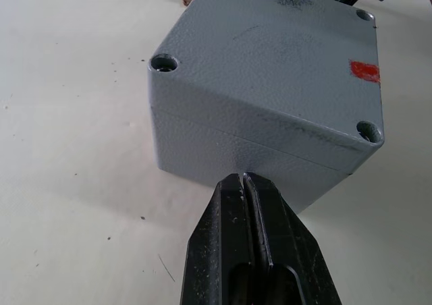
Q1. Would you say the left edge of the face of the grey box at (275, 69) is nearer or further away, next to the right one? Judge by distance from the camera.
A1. nearer

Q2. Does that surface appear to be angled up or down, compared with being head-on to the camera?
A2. up

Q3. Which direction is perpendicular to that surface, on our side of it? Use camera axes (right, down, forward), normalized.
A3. (0.16, -0.57, -0.81)

